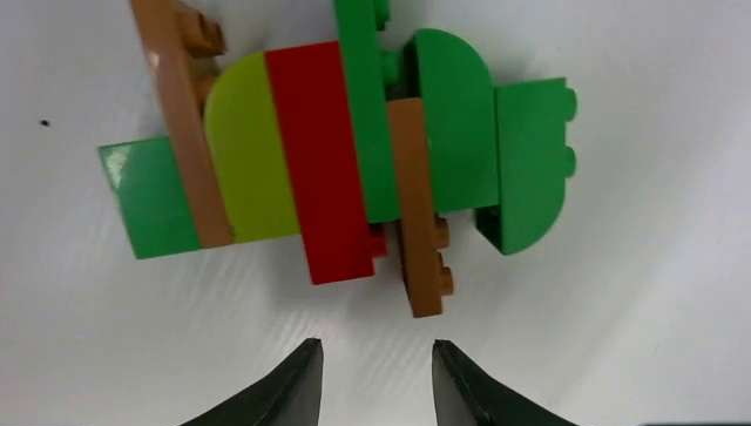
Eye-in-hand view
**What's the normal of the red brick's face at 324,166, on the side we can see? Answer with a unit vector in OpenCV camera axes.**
(0.06, 0.20, -0.98)

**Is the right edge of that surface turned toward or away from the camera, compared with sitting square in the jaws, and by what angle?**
away from the camera by 4 degrees

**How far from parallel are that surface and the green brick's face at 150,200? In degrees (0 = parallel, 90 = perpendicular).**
2 degrees

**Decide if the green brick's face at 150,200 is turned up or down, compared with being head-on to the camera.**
down

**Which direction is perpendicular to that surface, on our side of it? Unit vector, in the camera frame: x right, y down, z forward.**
(0.04, 0.18, -0.98)

